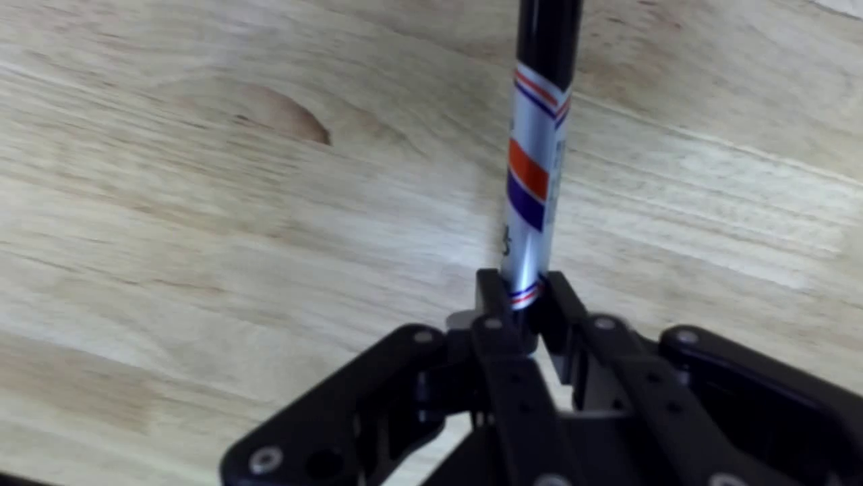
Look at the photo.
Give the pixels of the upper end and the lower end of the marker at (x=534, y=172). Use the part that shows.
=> (x=552, y=0) and (x=519, y=328)
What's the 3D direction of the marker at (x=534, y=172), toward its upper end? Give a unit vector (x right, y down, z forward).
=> (0.00, -0.89, -0.46)
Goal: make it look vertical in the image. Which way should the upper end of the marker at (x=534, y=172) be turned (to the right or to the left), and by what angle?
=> Turn it 6 degrees left
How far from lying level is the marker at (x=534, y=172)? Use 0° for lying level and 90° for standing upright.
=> 2 degrees
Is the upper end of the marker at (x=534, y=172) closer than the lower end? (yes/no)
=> Yes
